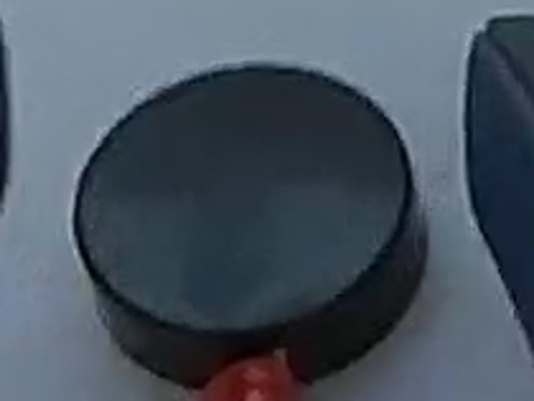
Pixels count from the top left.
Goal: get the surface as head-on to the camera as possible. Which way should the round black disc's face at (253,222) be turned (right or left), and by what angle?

Turn it 15° right.

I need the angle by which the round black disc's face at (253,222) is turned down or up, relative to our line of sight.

33° up.

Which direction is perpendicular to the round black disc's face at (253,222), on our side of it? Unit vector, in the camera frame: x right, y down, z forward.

(-0.22, -0.54, -0.82)

